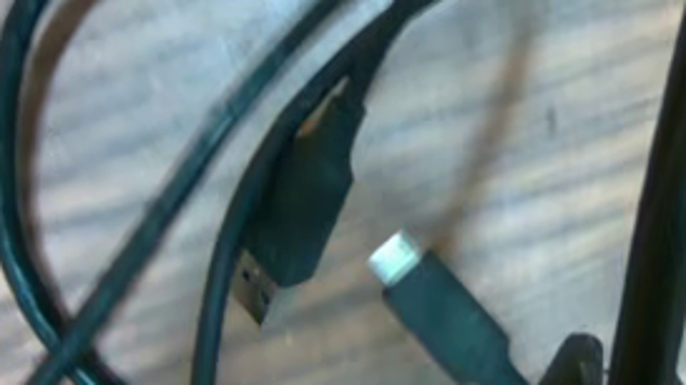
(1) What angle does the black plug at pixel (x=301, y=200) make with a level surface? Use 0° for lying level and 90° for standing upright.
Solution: 5 degrees
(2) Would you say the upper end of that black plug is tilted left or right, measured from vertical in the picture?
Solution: right
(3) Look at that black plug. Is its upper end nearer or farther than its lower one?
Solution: nearer
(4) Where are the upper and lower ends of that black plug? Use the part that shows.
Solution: (x=352, y=89) and (x=247, y=319)
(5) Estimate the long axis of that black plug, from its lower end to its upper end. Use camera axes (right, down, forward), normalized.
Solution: [0.39, -0.92, -0.12]
